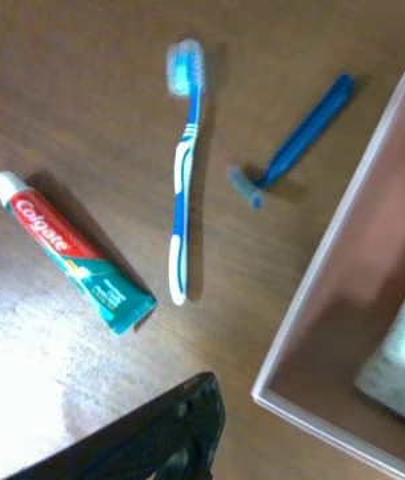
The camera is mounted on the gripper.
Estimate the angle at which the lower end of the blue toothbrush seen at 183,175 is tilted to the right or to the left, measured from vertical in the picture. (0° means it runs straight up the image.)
Left by 4°.
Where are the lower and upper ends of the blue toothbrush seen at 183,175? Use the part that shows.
175,304 and 193,40
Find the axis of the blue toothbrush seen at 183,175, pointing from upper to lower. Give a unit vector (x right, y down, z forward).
(-0.05, 1.00, -0.04)
